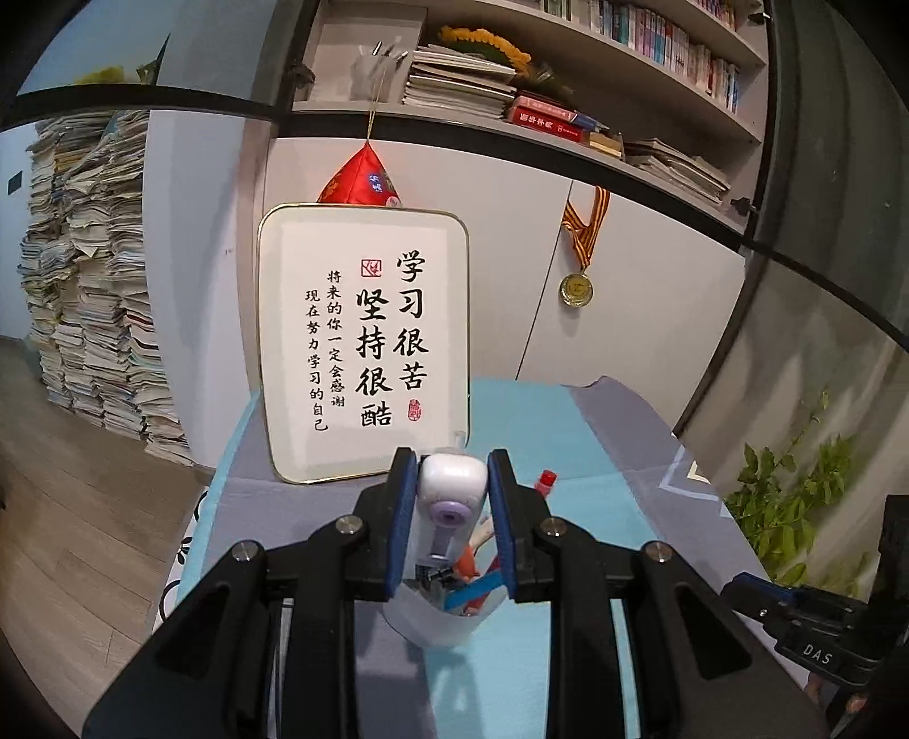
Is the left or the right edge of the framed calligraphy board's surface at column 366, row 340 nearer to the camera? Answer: the left edge
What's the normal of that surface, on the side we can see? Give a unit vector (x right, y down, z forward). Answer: x=0.44, y=0.13, z=-0.89
